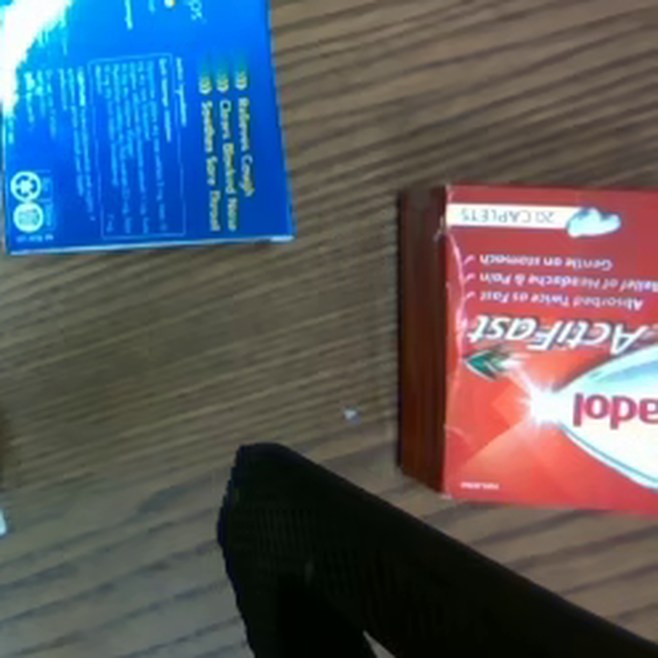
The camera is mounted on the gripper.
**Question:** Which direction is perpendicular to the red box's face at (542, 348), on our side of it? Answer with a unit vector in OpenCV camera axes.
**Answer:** x=0.30, y=0.14, z=-0.94

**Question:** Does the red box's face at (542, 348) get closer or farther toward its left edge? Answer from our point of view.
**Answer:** Closer

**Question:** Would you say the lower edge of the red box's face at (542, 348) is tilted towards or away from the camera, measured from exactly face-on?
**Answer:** Away

